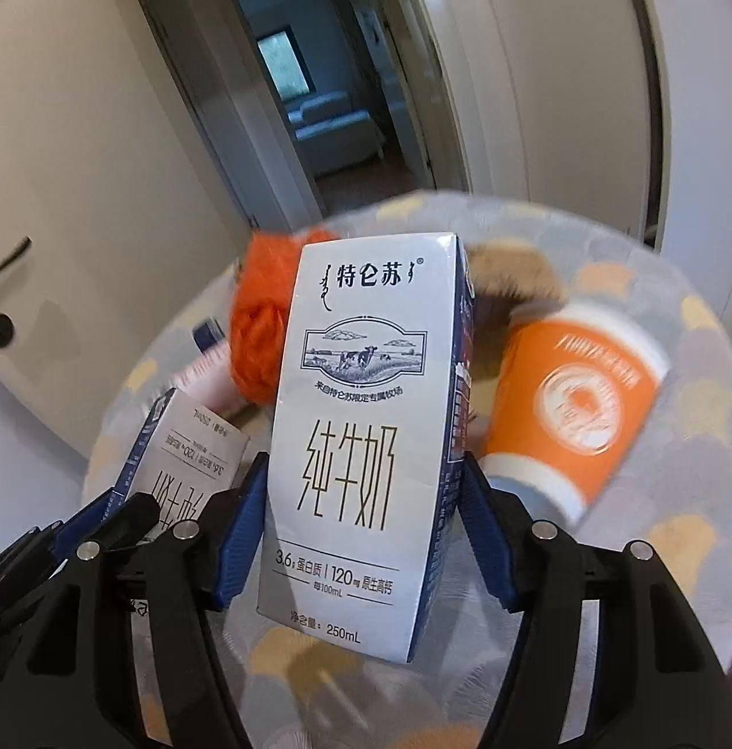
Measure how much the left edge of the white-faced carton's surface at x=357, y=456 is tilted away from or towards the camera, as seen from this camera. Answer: Away by 22°
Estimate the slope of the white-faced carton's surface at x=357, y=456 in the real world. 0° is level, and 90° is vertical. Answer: 27°
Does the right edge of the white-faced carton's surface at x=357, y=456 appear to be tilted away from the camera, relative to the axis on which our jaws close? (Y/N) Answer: N
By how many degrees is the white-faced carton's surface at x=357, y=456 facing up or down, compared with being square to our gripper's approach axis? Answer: Up by 25°
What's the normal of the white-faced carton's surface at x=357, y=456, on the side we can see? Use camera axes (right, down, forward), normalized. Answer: [-0.35, -0.17, -0.92]
